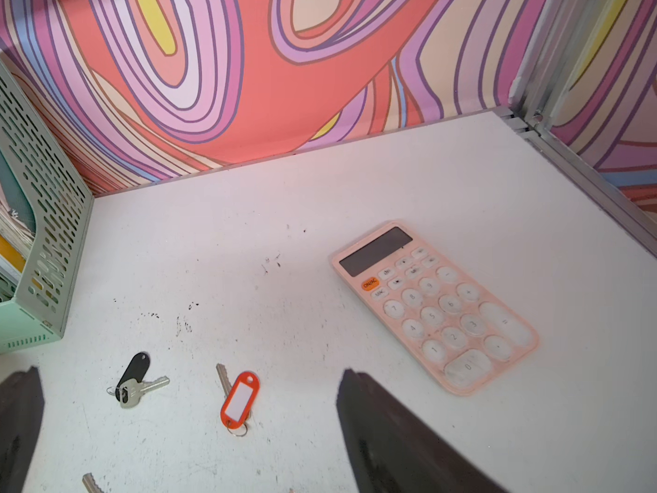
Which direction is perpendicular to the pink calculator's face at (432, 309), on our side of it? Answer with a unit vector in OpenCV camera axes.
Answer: [0.02, -0.58, -0.82]
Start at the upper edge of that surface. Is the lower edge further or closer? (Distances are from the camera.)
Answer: Closer.
